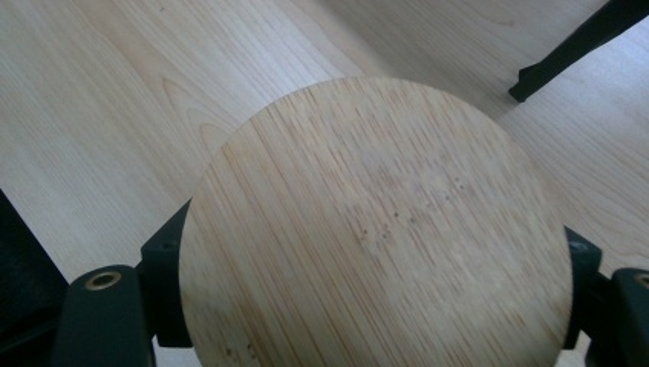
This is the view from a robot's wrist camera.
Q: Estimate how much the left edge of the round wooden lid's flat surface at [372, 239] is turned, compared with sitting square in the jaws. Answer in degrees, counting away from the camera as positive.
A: 1
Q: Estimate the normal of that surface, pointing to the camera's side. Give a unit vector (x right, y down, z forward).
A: [-0.01, -0.16, -0.99]
